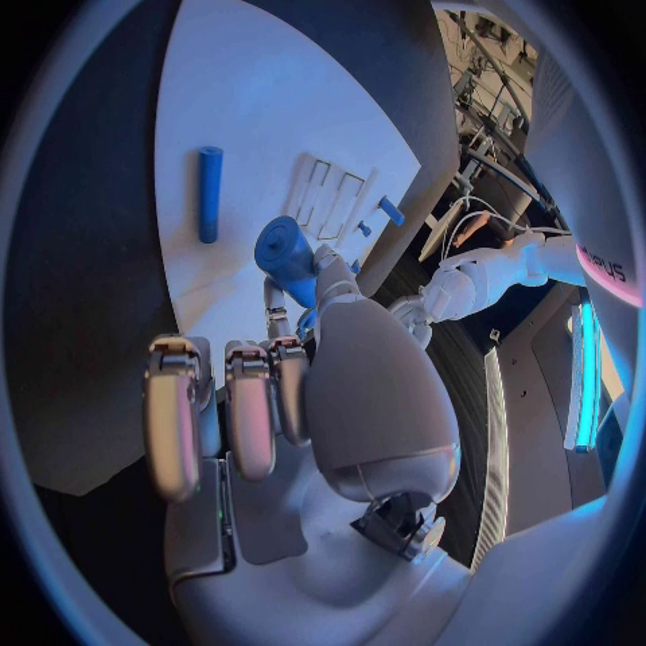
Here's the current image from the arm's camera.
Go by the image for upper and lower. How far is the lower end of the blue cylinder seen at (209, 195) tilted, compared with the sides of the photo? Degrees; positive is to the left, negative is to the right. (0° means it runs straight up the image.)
2
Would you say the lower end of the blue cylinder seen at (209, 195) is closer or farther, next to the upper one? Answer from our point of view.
Farther
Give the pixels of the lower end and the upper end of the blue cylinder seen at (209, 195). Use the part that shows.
(208, 243) and (212, 147)
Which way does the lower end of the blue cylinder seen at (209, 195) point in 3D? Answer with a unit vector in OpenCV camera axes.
(-0.39, 0.57, 0.72)
